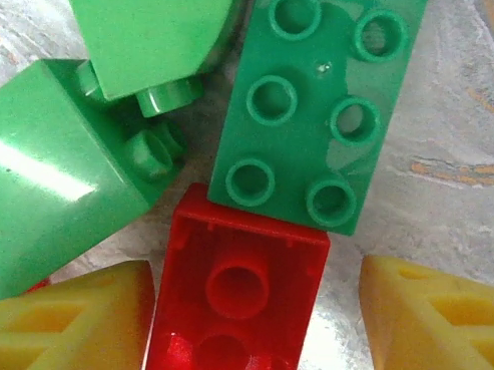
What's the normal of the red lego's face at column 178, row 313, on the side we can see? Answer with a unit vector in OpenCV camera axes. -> (-0.04, 0.29, -0.96)
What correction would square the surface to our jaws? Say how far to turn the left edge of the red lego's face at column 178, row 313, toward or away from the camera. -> Turn it 1 deg toward the camera
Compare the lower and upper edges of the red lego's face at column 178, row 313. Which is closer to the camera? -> Upper
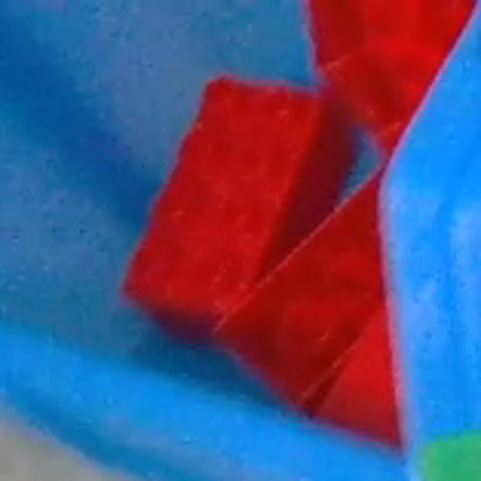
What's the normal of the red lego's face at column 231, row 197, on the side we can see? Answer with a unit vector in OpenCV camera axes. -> (-0.42, -0.56, -0.72)
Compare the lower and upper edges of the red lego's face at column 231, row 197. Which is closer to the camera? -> Lower
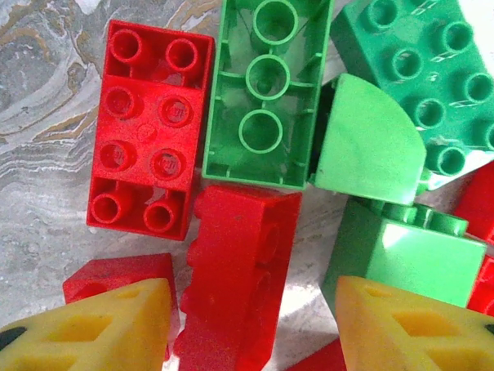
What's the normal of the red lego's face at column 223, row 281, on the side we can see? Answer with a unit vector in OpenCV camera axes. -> (-0.34, 0.07, -0.94)
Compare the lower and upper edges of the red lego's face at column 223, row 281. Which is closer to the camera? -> Upper
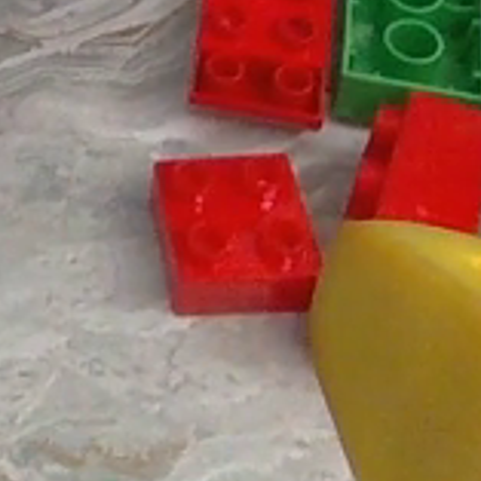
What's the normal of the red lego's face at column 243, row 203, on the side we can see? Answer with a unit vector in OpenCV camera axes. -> (0.10, -0.41, -0.91)
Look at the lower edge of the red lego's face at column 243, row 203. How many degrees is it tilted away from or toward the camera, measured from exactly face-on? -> 26 deg toward
